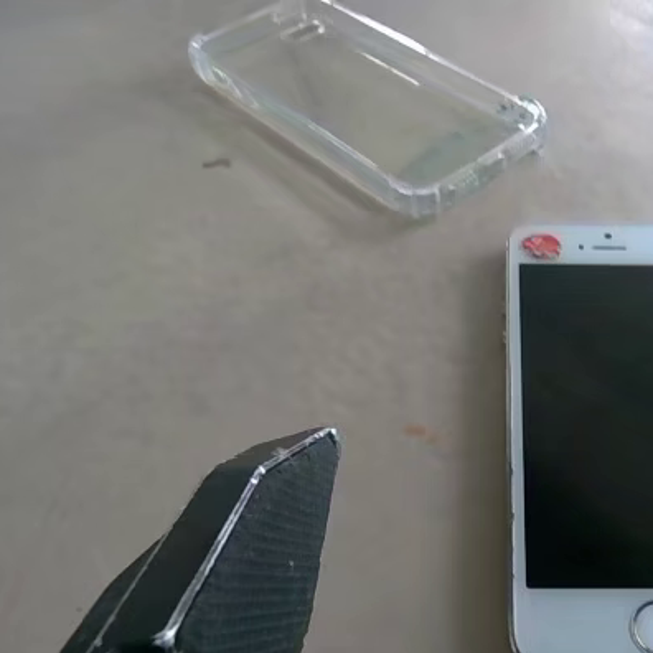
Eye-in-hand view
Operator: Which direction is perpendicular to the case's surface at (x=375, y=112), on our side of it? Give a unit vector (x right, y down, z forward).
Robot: x=-0.19, y=-0.62, z=-0.76
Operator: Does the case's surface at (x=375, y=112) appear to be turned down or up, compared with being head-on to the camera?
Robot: Up.
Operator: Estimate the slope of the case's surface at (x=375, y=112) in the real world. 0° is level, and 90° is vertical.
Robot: 1 degree.
